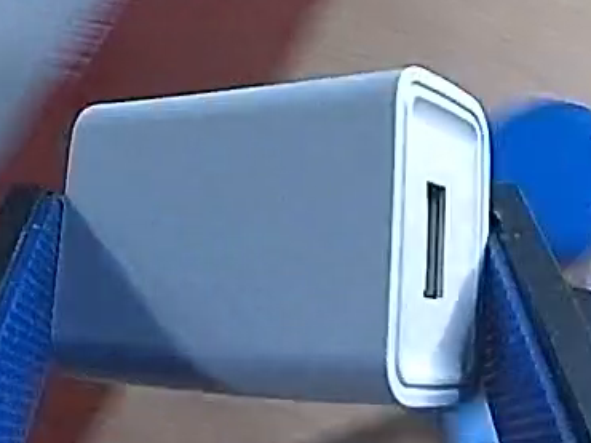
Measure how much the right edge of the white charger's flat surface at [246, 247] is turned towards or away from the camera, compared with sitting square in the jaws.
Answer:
Towards the camera by 26°.
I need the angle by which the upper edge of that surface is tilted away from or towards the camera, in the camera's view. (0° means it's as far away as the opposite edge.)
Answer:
Away from the camera by 10°.
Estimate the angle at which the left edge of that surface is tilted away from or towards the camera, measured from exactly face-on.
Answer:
Away from the camera by 27°.
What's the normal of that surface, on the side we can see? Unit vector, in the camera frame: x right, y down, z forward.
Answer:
(-0.40, -0.18, -0.90)
